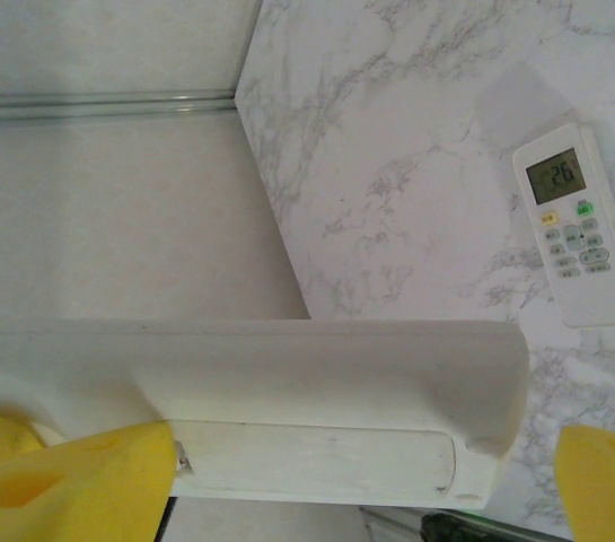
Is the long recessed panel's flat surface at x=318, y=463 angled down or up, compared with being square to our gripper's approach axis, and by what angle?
7 degrees down.
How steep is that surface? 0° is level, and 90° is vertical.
52 degrees.
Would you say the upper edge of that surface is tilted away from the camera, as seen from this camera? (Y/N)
N
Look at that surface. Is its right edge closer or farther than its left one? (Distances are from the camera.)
Closer.
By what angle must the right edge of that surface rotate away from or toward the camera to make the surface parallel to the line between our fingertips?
Turn it 4 degrees away from the camera.
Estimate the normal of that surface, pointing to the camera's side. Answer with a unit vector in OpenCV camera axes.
x=-0.18, y=0.51, z=-0.84
